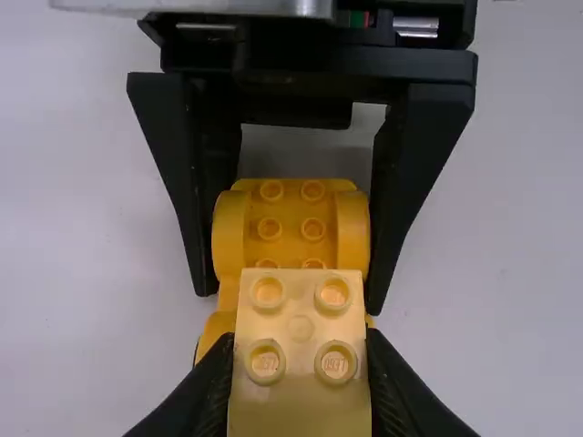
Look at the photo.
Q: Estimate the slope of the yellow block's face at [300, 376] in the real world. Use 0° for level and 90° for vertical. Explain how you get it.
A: Normal (right, down, forward): [-0.03, -0.44, -0.90]
Up: [-0.02, -0.43, -0.90]
Result: 1°
